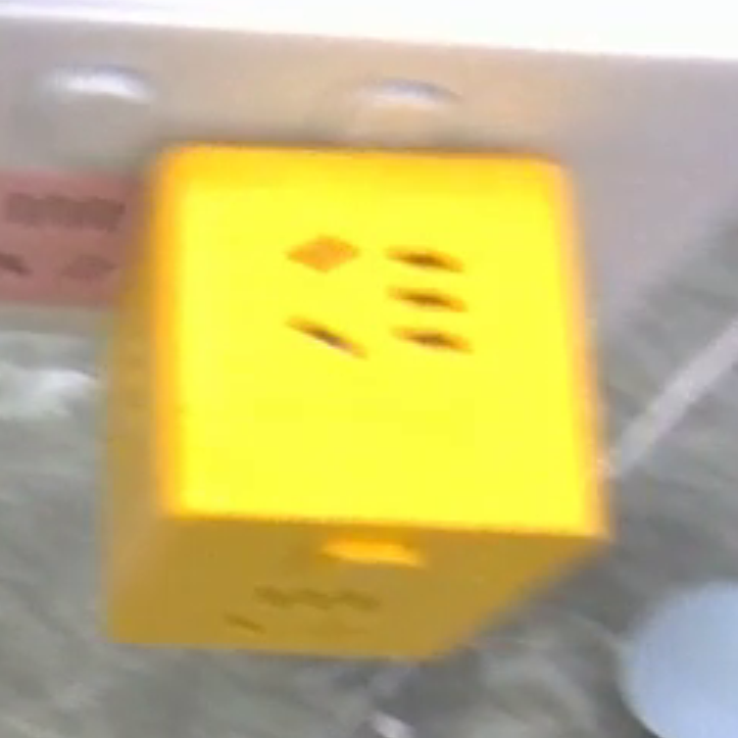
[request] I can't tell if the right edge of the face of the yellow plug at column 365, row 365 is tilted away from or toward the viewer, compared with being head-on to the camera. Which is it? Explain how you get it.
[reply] Normal (right, down, forward): [0.31, -0.46, -0.83]
Result: away
